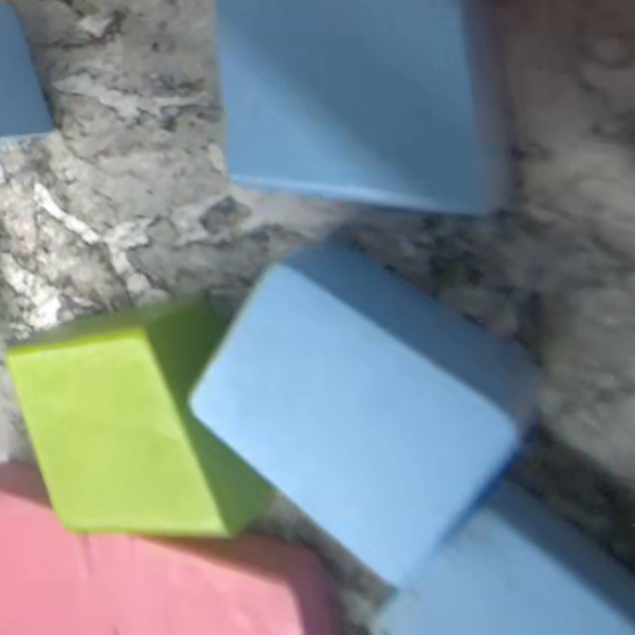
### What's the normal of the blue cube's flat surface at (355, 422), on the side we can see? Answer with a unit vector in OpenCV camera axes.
[-0.25, 0.24, -0.94]

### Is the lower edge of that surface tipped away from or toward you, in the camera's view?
Away from me

